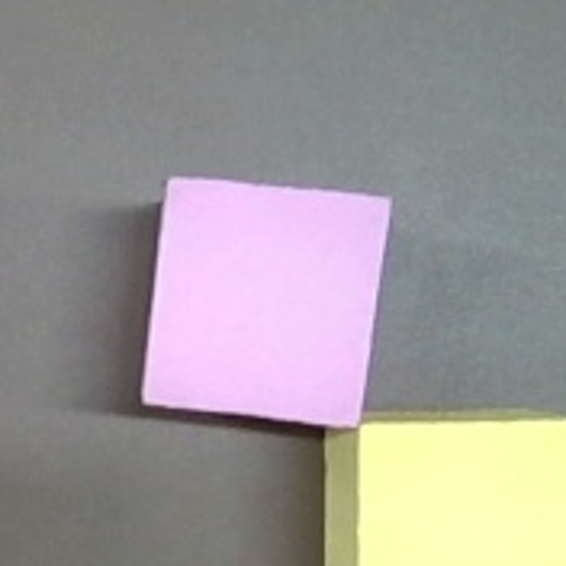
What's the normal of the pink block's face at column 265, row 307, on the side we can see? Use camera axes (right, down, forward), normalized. [0.07, -0.04, -1.00]
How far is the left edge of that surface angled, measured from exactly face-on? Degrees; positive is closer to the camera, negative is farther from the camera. 3
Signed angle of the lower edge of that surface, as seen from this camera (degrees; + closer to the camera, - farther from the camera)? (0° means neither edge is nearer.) 1
